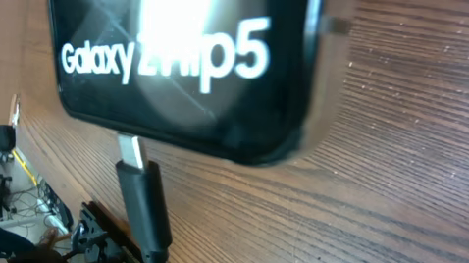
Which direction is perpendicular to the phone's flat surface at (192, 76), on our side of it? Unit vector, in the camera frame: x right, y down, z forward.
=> [-0.58, 0.14, -0.80]
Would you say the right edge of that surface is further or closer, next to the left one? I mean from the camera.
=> closer
